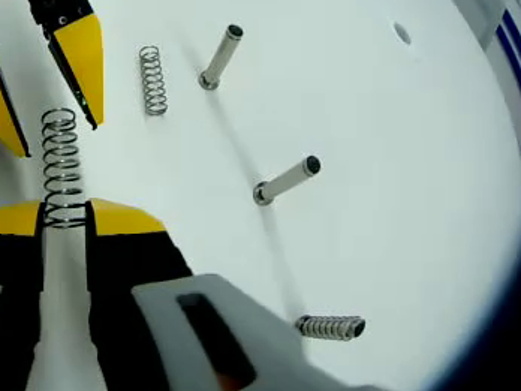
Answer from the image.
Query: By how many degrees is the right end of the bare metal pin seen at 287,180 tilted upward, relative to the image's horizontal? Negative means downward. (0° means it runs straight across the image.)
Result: 30
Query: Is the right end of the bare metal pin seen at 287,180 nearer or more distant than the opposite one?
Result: Nearer
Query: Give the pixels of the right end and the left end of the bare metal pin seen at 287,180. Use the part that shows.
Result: 319,160 and 253,198
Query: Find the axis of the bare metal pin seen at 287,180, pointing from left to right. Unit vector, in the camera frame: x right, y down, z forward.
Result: [0.50, -0.23, -0.84]
